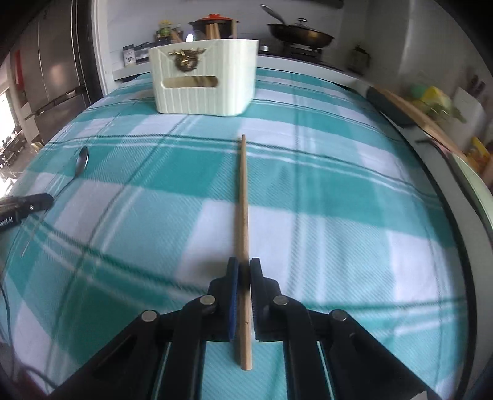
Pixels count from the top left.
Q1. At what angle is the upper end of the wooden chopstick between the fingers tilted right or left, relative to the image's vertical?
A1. left by 1 degree

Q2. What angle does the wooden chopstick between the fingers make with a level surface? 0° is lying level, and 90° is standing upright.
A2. 0 degrees

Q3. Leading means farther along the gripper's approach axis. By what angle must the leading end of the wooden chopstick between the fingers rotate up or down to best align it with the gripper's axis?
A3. turn it down by 39 degrees

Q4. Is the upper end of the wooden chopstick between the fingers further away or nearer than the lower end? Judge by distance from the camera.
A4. further away

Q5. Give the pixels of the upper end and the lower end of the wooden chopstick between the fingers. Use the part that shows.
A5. [243, 134] and [246, 370]

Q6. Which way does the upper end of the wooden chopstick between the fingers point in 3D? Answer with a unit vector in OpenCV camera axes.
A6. [-0.02, -0.76, 0.65]

